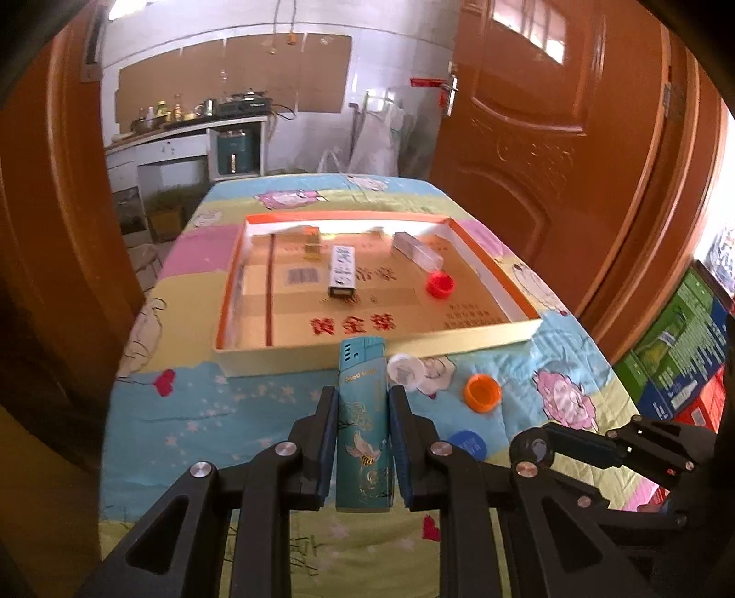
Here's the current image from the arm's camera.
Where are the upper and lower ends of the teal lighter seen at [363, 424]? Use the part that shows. [360, 336] and [367, 512]
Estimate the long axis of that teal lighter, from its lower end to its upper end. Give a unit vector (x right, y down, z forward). (-0.04, -0.79, 0.61)
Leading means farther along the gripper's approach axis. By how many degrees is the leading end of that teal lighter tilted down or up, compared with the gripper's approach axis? up by 41 deg
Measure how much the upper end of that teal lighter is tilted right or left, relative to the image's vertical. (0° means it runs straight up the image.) left by 2 deg
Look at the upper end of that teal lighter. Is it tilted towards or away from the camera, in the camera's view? away from the camera
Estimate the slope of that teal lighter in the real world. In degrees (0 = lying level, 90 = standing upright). 11 deg
